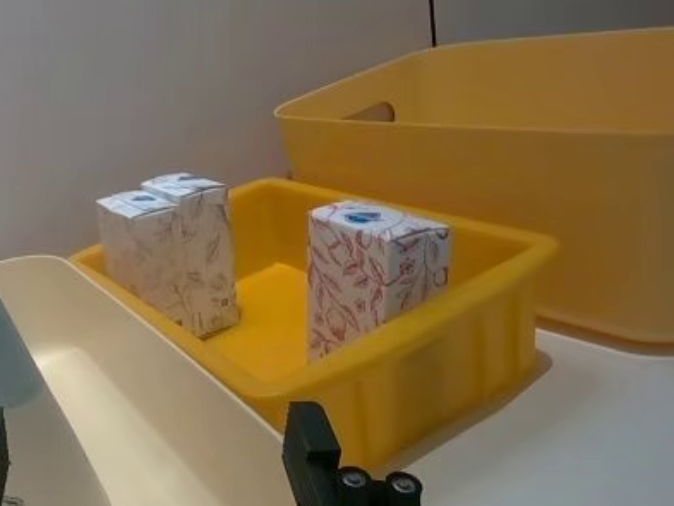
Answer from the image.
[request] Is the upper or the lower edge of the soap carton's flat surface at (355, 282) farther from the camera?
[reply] Lower.
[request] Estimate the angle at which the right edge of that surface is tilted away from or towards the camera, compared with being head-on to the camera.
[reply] 54 degrees towards.
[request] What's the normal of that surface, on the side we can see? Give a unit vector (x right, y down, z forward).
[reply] [-0.80, 0.24, -0.55]
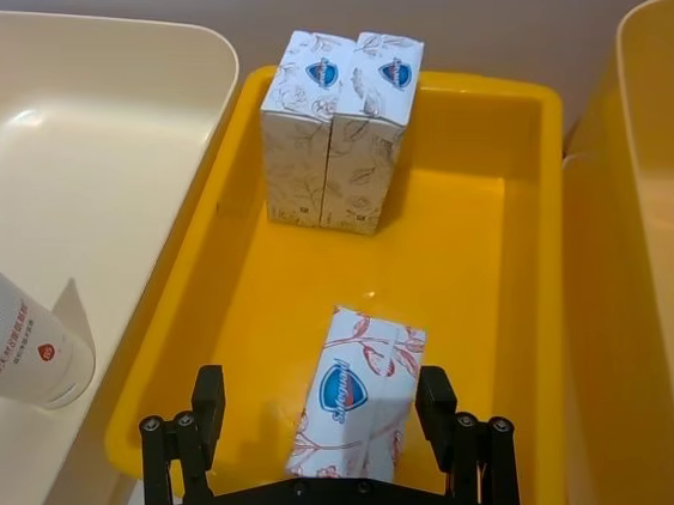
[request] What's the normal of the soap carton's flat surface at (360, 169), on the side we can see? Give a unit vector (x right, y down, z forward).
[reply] [-0.19, 0.84, -0.51]
